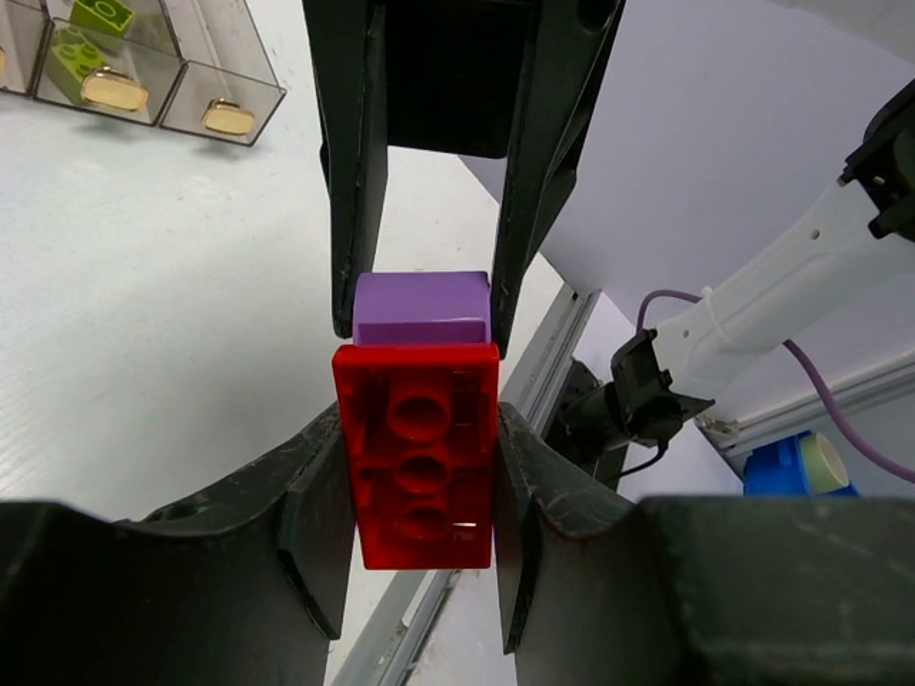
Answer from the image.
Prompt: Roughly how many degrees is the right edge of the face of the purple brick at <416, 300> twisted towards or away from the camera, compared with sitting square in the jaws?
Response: 1° away

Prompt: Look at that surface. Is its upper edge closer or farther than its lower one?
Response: Farther

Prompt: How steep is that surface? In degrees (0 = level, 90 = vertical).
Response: 39°

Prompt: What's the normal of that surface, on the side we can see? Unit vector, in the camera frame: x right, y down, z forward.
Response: (0.02, -0.51, -0.86)

